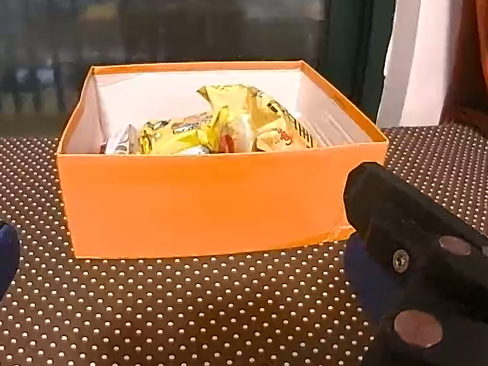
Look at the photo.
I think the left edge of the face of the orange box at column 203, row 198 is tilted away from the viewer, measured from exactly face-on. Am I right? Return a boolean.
False
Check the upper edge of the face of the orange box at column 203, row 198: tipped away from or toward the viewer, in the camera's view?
Toward
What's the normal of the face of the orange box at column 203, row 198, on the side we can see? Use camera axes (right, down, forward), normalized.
x=0.20, y=0.60, z=-0.78
